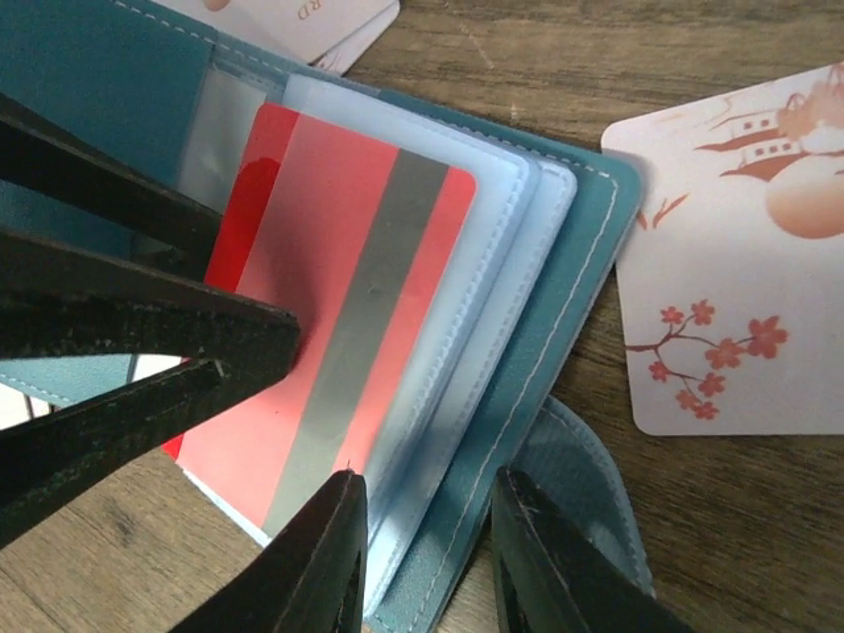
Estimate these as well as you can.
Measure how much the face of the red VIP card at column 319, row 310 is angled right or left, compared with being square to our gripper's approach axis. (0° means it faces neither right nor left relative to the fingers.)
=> 28° left.
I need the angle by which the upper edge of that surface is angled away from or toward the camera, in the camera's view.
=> 1° away.
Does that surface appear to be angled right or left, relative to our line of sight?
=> Left.
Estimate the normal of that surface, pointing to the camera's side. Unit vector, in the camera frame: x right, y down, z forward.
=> x=-0.44, y=0.00, z=-0.90
